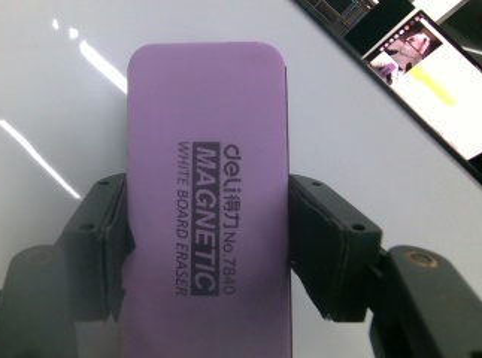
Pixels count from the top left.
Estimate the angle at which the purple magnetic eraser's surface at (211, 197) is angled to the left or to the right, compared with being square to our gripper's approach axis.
4° left
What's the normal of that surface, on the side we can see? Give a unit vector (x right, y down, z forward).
x=0.13, y=-0.02, z=-0.99
